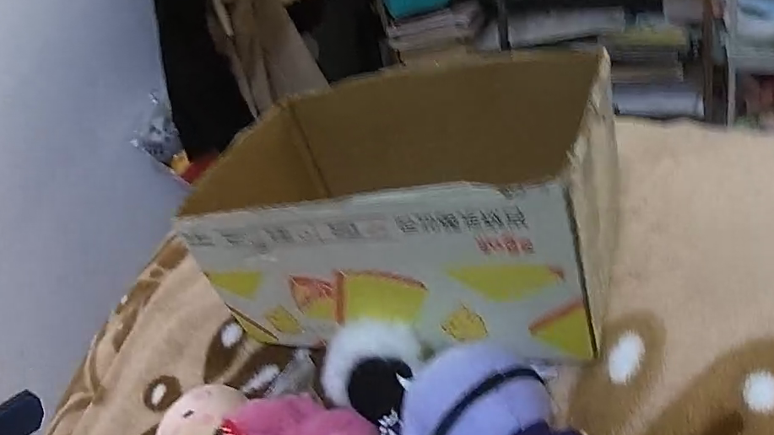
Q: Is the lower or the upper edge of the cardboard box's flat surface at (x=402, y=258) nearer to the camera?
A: upper
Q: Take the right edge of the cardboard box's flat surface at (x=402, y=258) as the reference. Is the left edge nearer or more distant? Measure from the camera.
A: more distant
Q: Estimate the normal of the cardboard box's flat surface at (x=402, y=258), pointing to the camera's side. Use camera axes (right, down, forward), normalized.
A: [-0.36, 0.66, -0.66]
